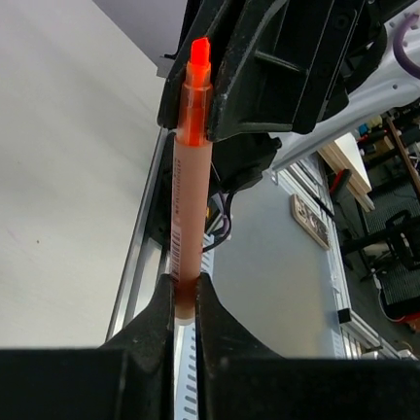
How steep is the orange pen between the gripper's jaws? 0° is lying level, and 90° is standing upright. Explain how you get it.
Ends: lower (183, 323); upper (197, 36)
Axis, upper to lower (right, down, forward): [-0.07, 0.82, 0.57]
Up: [0.75, -0.43, -0.51]
Result: 44 deg
